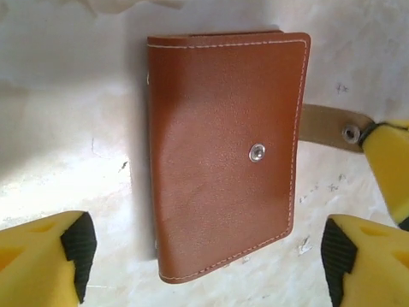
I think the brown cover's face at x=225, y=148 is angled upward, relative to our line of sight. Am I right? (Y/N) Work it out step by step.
Normal (right, down, forward): [0.50, 0.37, -0.78]
Result: N
